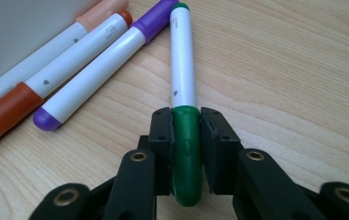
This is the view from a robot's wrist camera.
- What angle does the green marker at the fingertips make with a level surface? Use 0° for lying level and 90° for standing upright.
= 0°
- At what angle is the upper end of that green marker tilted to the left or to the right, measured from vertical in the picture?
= 2° left
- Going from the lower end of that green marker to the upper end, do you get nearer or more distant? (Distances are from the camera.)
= more distant
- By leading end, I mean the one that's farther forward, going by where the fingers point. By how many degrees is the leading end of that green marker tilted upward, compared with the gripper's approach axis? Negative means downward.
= 45
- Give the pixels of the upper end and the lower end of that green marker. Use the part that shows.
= <181, 3> and <189, 205>
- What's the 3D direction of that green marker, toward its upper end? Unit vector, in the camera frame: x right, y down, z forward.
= x=-0.01, y=-0.89, z=0.45
